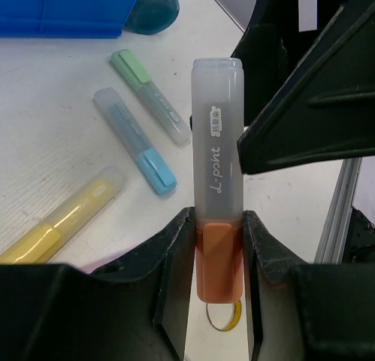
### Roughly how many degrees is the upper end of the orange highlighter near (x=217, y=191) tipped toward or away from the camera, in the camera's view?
7° toward

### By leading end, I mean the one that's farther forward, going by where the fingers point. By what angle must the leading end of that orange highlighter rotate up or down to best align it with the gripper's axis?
turn it 43° down

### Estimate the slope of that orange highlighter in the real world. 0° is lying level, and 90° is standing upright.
23°

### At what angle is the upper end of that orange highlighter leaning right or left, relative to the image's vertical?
1° left

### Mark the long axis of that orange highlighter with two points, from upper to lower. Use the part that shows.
(x=216, y=58) and (x=219, y=328)

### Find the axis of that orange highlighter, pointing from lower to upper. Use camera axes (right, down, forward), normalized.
(-0.02, -1.00, -0.06)

